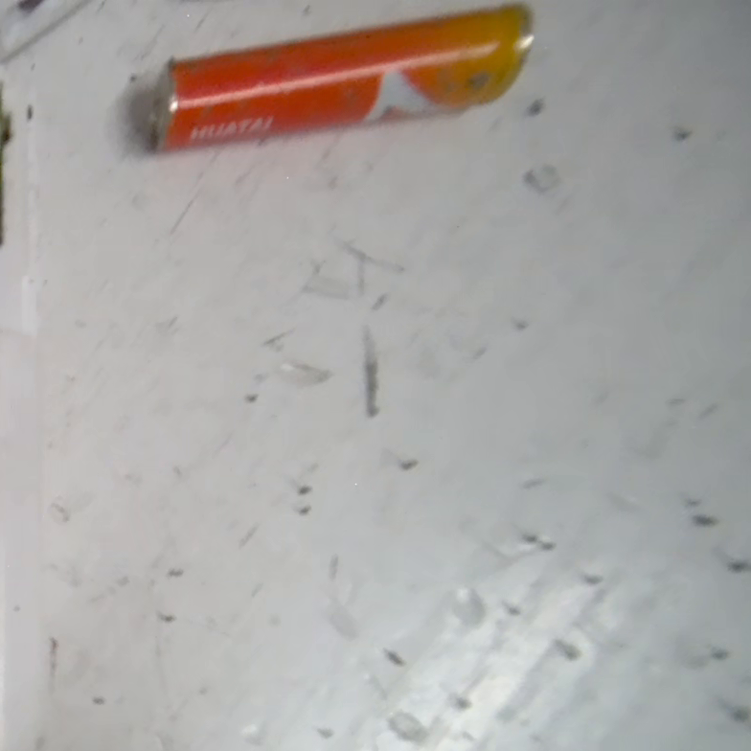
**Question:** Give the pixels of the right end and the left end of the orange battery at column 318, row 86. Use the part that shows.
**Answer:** column 526, row 55 and column 154, row 111

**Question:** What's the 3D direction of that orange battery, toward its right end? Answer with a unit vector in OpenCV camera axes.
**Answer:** [0.90, 0.01, 0.44]

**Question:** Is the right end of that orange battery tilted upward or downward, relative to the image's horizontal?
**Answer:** Up

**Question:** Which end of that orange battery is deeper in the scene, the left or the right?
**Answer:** Right

